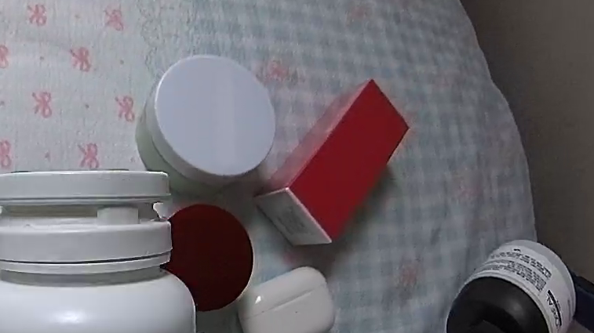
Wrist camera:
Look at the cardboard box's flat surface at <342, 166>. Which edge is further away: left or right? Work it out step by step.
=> Normal (right, down, forward): [0.55, -0.21, -0.81]
Result: right
